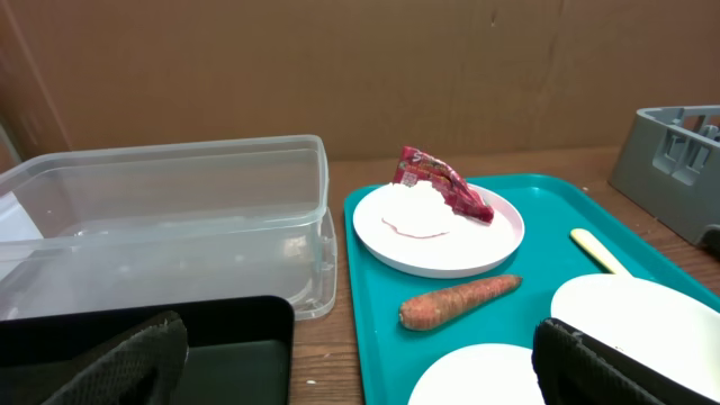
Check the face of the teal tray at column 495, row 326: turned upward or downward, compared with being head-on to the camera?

Upward

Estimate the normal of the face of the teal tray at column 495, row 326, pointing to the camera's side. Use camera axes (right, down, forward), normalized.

(-0.05, -0.87, -0.50)

